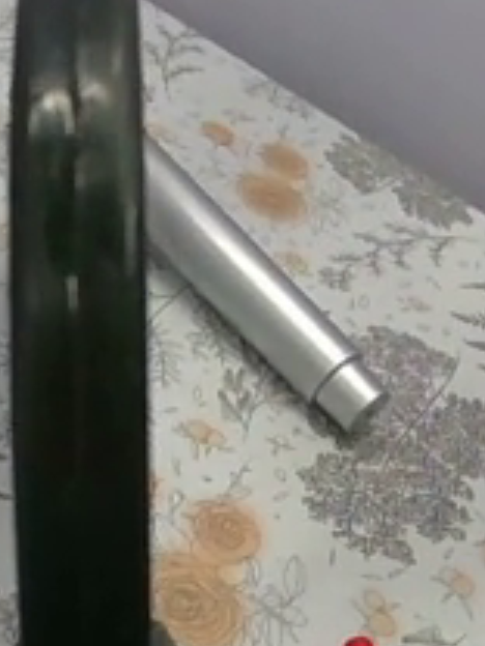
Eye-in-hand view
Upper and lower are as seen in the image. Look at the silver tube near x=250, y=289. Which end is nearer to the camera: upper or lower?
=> lower
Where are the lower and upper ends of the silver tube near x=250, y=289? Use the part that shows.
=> x=369, y=418 and x=129, y=159
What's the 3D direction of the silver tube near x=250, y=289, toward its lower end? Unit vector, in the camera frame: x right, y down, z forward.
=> x=0.63, y=0.69, z=-0.35
